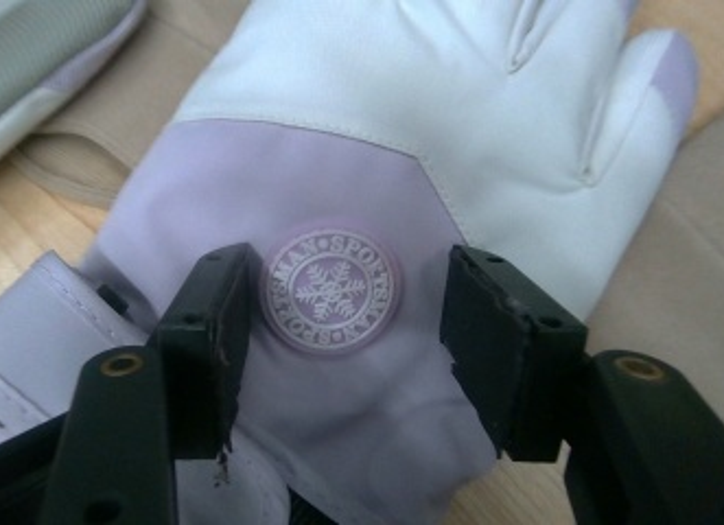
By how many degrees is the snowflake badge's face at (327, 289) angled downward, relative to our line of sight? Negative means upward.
0

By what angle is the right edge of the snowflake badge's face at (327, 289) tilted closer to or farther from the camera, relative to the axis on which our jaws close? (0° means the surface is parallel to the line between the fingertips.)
farther from the camera by 1°

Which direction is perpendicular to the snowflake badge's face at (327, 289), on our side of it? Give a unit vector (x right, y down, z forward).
x=0.15, y=-0.05, z=-0.99

